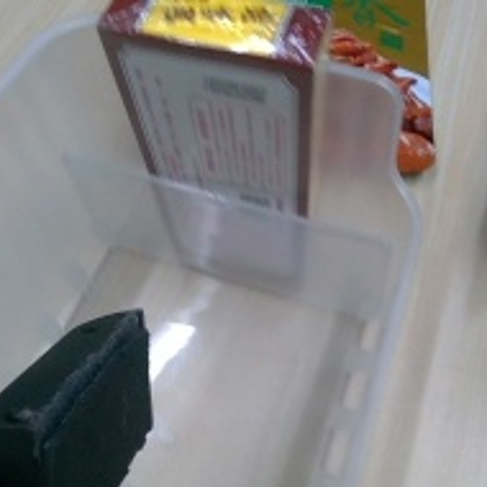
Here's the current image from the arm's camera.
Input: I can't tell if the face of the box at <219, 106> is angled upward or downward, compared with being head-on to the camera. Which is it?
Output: down
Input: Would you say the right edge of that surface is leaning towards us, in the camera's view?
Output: yes
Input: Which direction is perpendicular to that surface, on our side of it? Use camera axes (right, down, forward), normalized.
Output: [-0.28, 0.81, -0.51]
